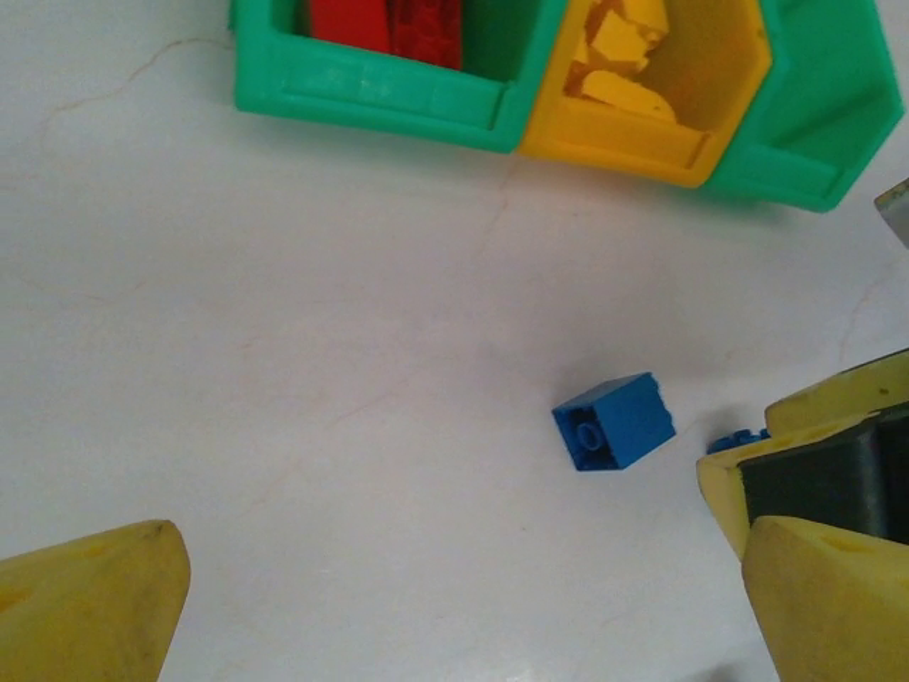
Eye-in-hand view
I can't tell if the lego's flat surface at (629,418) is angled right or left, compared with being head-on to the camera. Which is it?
right

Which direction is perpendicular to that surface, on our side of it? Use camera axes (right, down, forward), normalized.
x=0.41, y=-0.25, z=-0.88

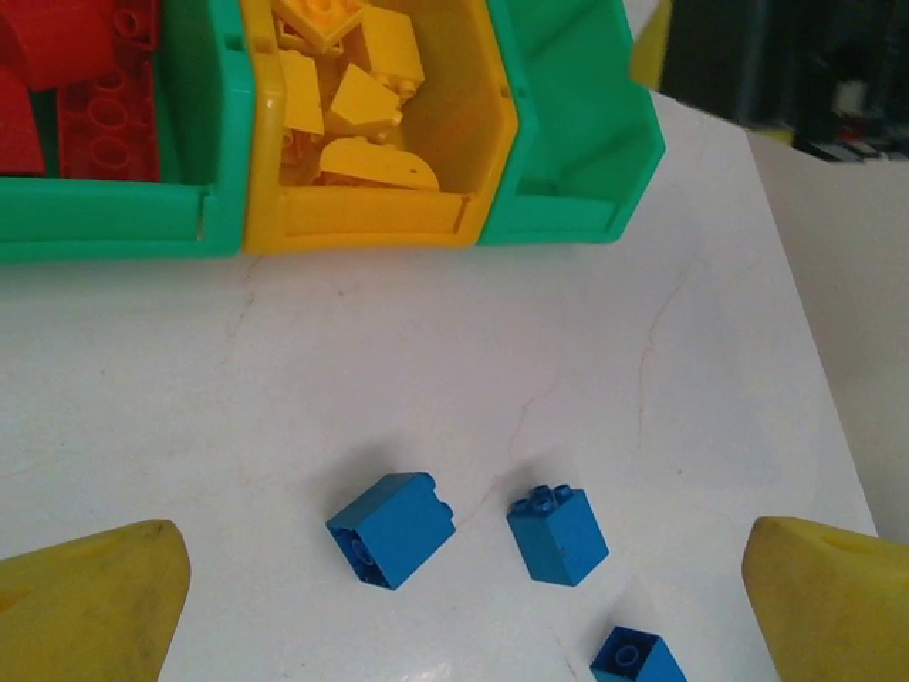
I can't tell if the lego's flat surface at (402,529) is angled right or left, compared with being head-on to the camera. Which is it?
right

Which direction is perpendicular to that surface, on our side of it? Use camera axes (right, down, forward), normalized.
x=0.55, y=-0.24, z=-0.80

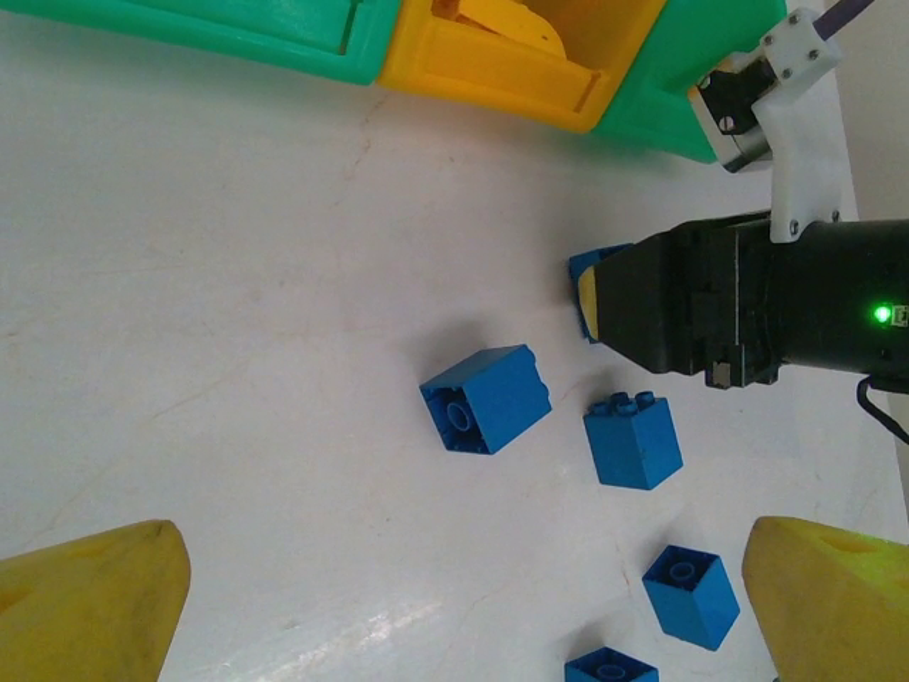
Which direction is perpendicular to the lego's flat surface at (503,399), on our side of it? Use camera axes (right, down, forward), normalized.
x=0.58, y=-0.12, z=-0.81

